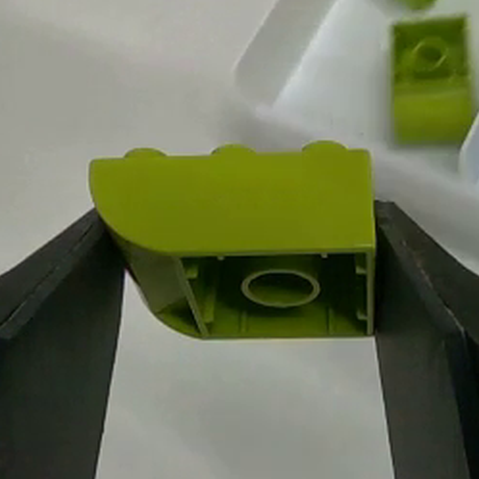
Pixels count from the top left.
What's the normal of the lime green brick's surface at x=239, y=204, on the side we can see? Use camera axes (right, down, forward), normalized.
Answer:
x=-0.12, y=-0.26, z=-0.96
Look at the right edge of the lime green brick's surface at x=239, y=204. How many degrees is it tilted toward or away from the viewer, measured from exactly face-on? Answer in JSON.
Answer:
{"direction": "toward", "degrees": 7}
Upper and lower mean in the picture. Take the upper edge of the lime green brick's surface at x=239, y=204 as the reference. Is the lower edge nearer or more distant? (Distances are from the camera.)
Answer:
nearer
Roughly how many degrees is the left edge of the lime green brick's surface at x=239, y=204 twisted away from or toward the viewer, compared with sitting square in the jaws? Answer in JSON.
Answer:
{"direction": "away", "degrees": 4}
